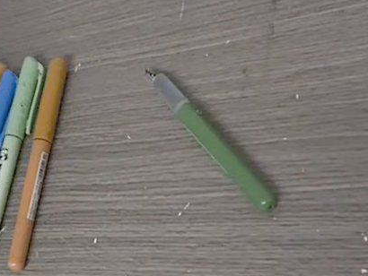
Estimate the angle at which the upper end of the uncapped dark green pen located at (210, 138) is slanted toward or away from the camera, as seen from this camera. 38° away from the camera
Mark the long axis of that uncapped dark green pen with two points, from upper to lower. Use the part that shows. (148, 68) and (272, 209)
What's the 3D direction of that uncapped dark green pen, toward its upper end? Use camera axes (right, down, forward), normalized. [-0.52, -0.58, 0.63]
